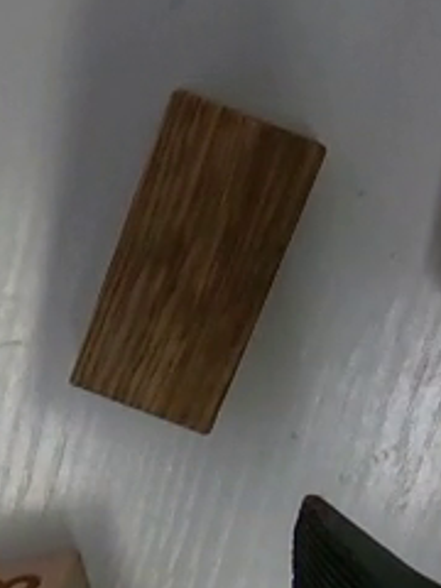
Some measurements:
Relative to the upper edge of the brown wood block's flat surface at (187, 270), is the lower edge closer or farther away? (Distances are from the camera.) Farther away
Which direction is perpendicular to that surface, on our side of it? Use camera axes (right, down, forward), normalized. [-0.04, 0.20, -0.98]
